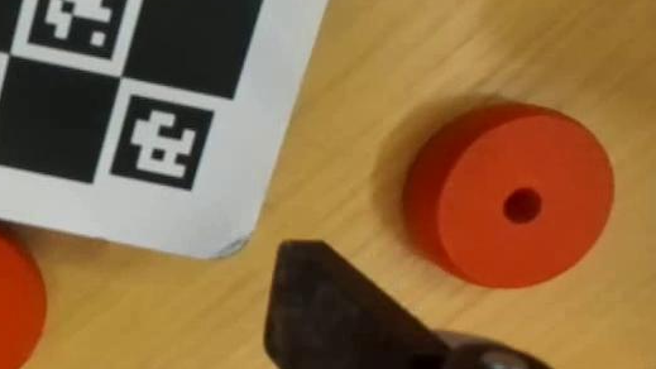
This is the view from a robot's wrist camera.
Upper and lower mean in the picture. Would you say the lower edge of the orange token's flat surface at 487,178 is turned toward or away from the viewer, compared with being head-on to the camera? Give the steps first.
Normal (right, down, forward): [0.45, 0.27, -0.85]
Result: Away from the viewer
